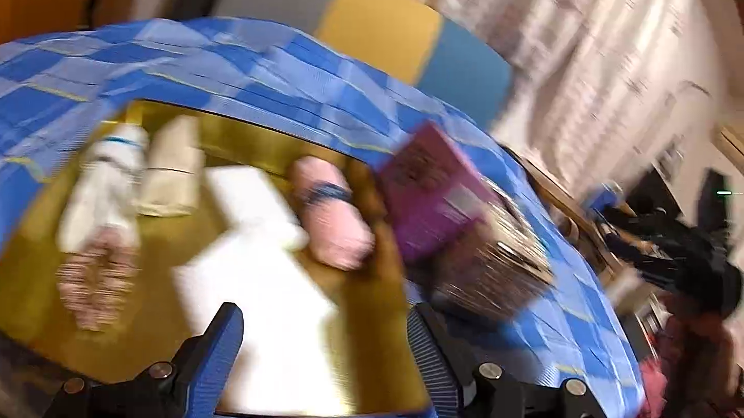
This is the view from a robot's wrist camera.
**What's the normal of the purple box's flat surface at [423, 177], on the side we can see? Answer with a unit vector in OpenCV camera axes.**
(-0.70, -0.44, -0.56)

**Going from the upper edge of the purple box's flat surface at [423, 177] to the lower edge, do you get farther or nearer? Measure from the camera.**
Nearer

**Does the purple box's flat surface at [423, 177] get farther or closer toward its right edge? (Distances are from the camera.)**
Closer

